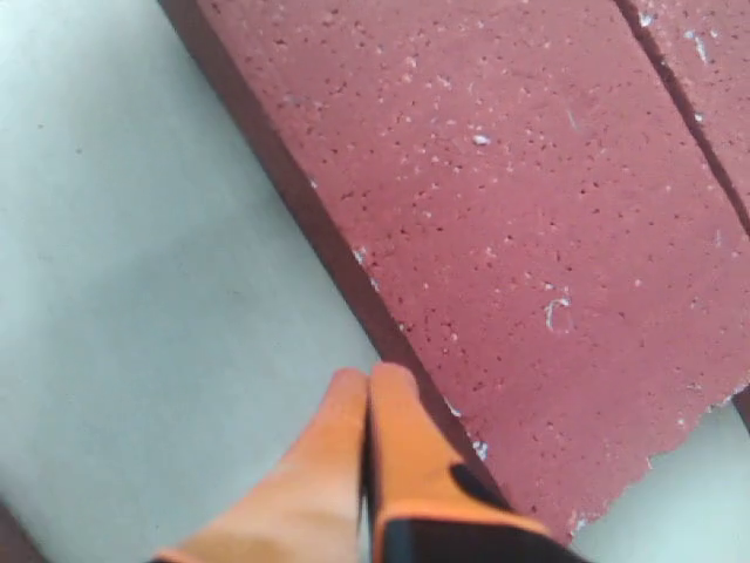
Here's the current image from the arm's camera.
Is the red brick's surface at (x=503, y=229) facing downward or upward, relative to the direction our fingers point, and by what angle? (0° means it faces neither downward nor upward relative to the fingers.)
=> 25° upward
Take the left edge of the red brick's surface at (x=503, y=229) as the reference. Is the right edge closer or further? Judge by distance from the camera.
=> Further
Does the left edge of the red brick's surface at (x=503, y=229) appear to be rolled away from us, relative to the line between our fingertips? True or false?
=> False
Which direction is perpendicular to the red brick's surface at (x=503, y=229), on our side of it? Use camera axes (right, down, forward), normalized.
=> [0.24, -0.03, -0.97]
